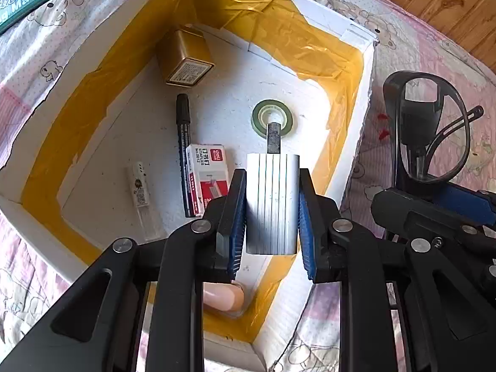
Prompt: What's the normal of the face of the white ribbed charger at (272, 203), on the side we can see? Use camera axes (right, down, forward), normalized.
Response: [-0.11, 0.12, -0.99]

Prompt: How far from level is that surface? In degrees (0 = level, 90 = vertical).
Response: 23°

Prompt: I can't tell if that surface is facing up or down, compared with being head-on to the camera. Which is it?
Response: down

